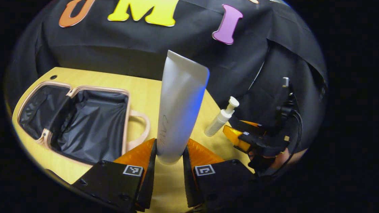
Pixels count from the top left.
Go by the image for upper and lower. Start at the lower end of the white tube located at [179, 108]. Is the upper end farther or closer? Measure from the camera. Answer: Closer.
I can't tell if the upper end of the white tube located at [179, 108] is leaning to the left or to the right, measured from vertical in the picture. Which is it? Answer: Right.
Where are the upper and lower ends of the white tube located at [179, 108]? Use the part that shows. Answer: [189, 52] and [166, 164]
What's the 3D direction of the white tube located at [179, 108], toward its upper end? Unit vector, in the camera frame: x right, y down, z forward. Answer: (0.18, -0.87, -0.45)
